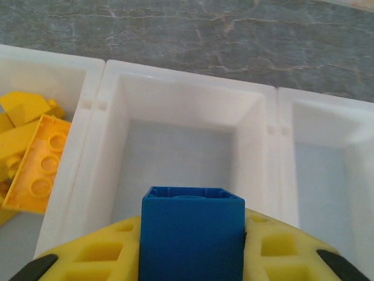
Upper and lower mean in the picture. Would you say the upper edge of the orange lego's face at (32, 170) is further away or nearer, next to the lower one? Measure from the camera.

Further away

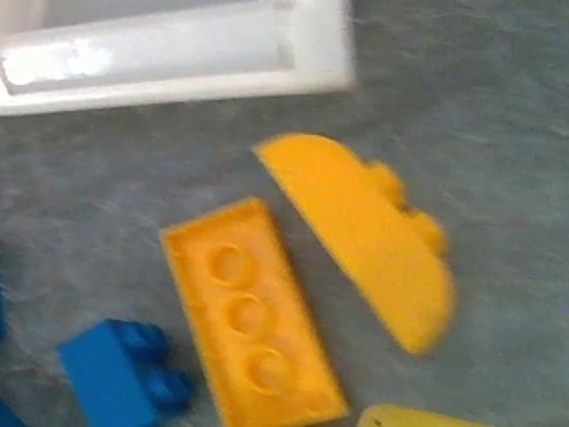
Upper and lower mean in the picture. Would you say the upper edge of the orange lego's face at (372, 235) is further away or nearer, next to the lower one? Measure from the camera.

Further away

